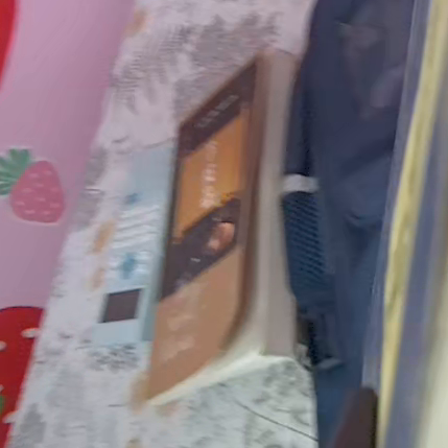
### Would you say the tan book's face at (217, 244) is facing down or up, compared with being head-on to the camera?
up

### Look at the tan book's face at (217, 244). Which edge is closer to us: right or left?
right

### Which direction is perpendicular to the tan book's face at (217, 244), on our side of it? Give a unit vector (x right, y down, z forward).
(-0.86, -0.24, -0.44)

